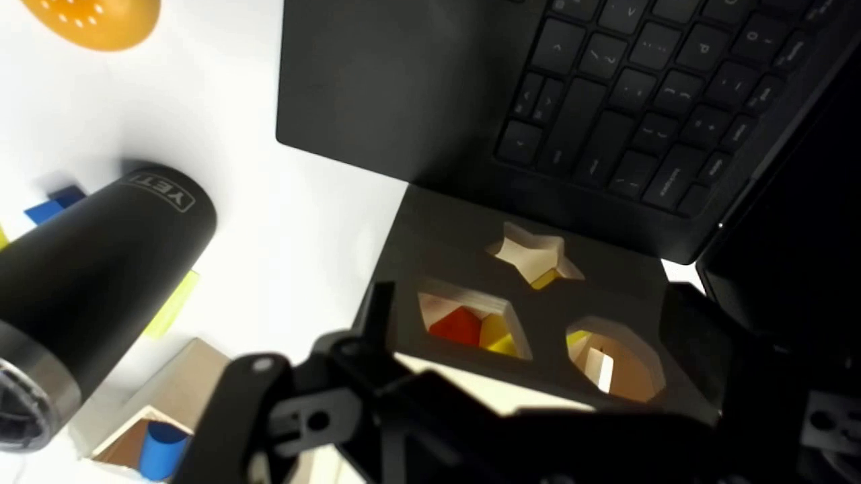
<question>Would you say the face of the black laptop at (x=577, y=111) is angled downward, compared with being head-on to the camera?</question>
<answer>Yes</answer>
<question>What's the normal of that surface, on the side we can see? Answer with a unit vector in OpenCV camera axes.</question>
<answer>[-0.17, 0.56, -0.81]</answer>
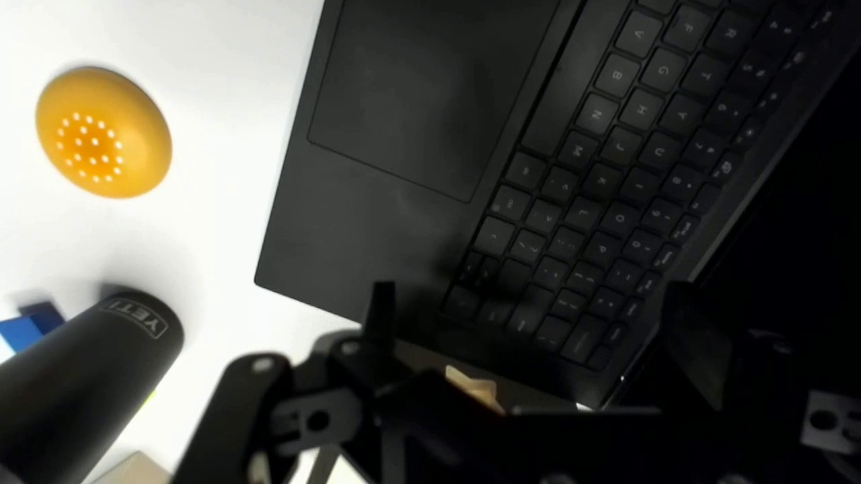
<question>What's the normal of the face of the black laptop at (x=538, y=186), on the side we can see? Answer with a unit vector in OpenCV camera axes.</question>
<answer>[-0.11, 0.39, -0.91]</answer>
